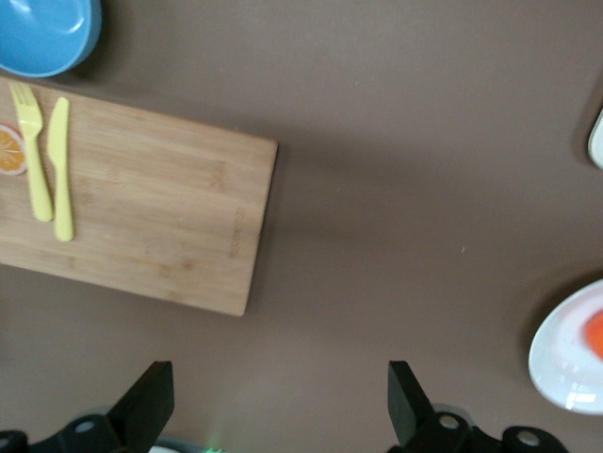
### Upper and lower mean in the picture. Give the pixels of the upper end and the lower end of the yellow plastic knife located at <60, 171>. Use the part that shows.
<55, 97> and <65, 241>

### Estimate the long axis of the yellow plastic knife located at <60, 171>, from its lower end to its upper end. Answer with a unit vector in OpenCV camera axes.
(0.19, -0.91, -0.37)

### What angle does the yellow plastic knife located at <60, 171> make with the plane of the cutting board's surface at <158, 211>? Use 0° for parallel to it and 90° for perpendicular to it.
1°

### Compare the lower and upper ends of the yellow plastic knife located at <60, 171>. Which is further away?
the lower end

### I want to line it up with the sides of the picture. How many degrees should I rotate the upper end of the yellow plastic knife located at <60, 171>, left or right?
turn it right by 4°

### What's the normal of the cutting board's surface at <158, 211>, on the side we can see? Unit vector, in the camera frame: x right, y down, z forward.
(-0.05, 0.39, -0.92)

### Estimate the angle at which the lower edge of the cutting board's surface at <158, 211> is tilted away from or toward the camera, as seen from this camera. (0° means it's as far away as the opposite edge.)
away from the camera by 22°

